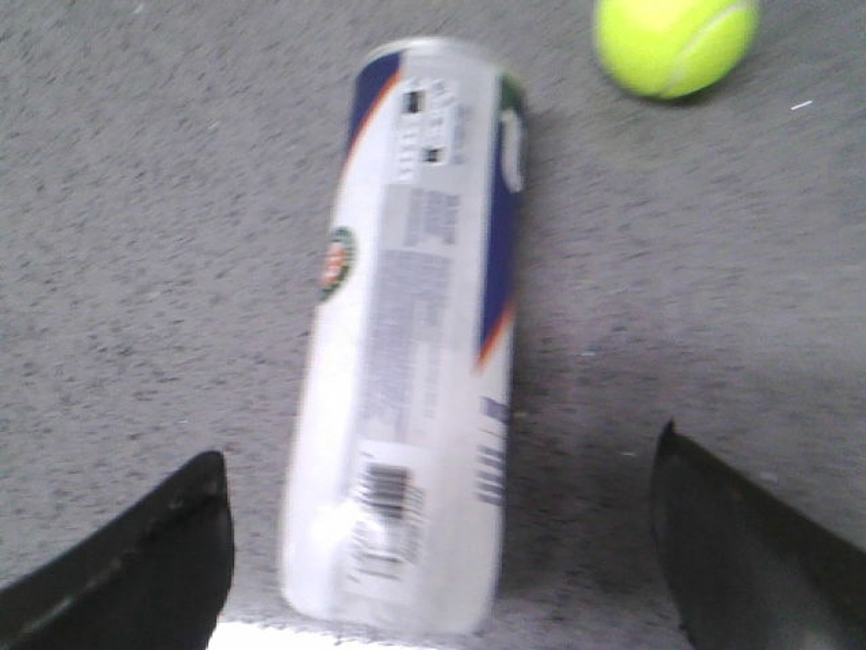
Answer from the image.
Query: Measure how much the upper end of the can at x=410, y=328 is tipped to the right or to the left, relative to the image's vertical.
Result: 9° right
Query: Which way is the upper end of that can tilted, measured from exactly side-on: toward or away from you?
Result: Away
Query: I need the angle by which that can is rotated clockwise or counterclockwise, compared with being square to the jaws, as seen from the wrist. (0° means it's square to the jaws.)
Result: 11° CW
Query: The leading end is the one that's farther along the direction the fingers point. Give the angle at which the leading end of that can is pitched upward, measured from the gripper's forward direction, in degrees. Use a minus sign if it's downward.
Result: 50
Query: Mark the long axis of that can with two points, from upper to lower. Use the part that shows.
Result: x=453, y=40 and x=365, y=625
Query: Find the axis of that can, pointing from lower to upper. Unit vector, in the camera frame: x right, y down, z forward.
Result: x=0.13, y=-0.94, z=0.30
